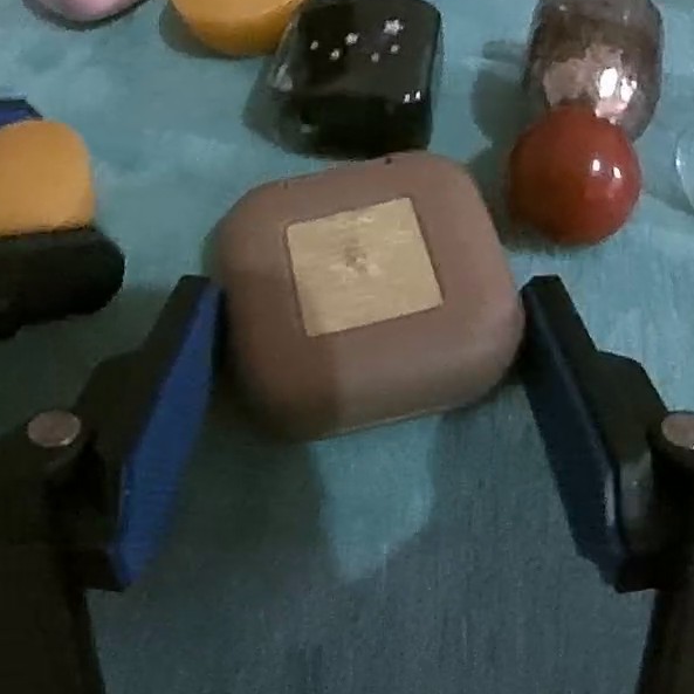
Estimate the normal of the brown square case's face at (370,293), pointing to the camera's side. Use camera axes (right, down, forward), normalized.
x=-0.13, y=-0.39, z=-0.91
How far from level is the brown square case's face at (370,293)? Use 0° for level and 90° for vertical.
0 deg
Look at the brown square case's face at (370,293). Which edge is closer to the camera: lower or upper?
the lower edge
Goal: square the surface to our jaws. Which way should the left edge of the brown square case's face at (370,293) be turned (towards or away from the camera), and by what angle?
turn it 6 deg towards the camera
